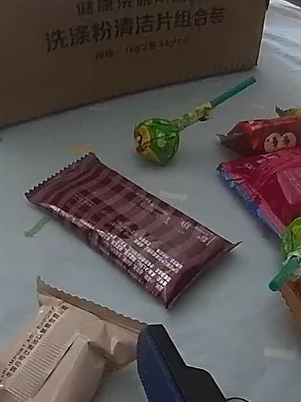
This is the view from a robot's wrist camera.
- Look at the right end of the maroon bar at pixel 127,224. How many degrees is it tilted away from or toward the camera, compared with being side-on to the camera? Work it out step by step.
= Ends: right 210,286; left 43,164
Axis, left to right (right, down, forward): [0.74, 0.48, -0.47]
Result: Toward the camera by 31°.
